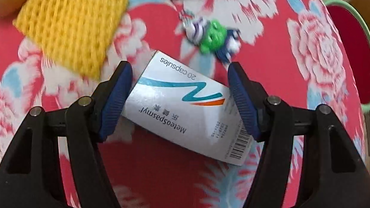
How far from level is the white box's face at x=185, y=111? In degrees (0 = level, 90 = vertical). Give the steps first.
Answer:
Normal (right, down, forward): (0.21, 0.01, -0.98)
Up: (0.22, -0.08, -0.97)
Result: 5°.
